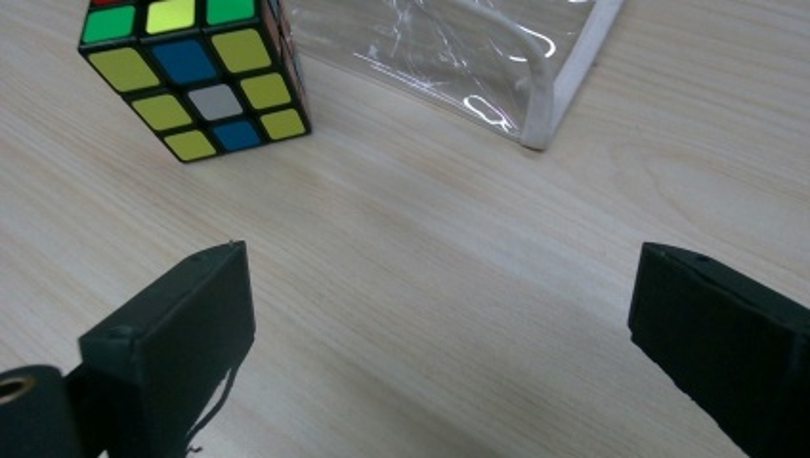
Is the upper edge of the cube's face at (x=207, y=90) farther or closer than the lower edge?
Closer
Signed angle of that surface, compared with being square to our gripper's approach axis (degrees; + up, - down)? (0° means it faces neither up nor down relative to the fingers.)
-42
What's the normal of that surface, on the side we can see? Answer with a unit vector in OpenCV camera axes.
[0.22, 0.84, -0.49]
